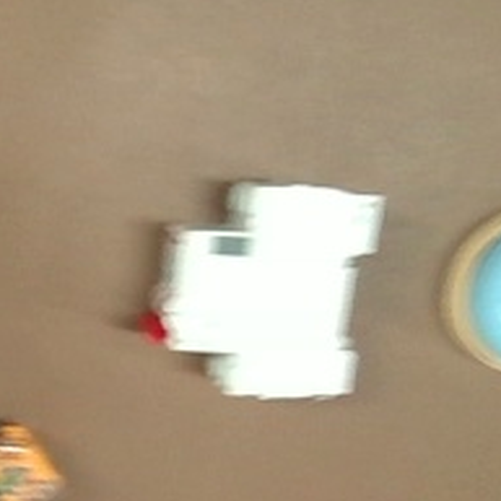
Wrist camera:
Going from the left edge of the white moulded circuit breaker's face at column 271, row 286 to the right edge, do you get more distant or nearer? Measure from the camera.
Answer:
More distant
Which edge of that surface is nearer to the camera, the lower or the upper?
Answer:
Upper
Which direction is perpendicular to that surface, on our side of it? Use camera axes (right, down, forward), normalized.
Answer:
[0.22, 0.12, -0.97]
